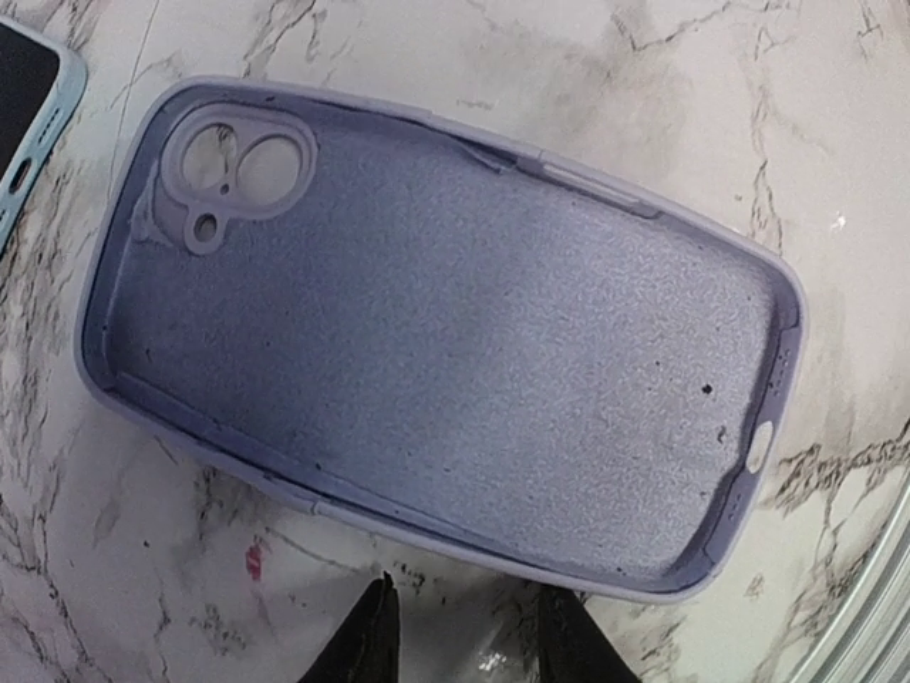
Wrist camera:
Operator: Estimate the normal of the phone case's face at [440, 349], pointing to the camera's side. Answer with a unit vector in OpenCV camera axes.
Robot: x=-0.05, y=0.00, z=-1.00
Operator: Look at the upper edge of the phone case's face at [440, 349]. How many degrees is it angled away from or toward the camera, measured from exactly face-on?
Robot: 1° toward
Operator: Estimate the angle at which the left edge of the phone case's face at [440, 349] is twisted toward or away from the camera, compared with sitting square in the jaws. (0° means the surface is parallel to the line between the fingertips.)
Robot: 1° away
